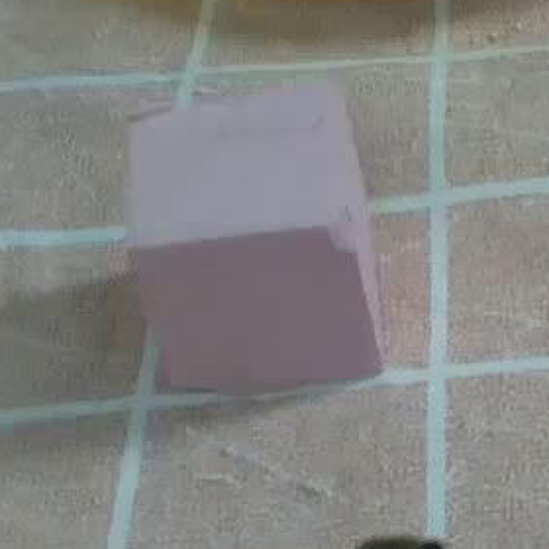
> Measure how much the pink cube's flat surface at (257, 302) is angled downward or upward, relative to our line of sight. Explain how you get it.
Normal (right, down, forward): (-0.03, 0.71, -0.71)
Result: Downward by 46°
